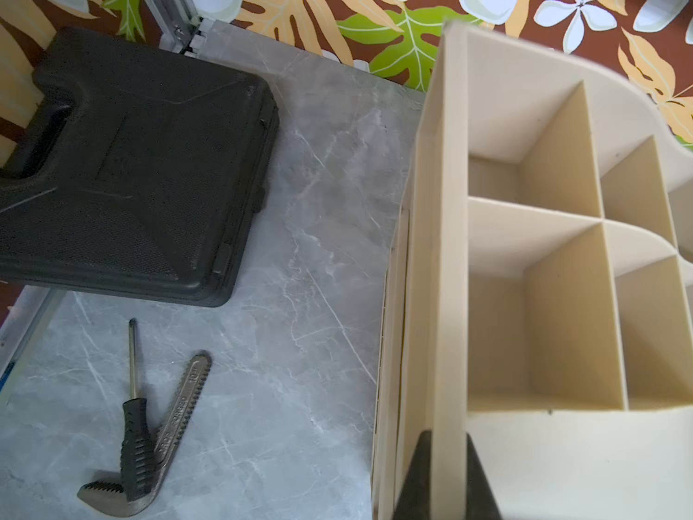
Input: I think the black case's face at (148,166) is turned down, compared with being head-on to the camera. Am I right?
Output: no
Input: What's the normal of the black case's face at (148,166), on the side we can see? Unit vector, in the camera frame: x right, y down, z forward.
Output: x=-0.02, y=-0.34, z=-0.94
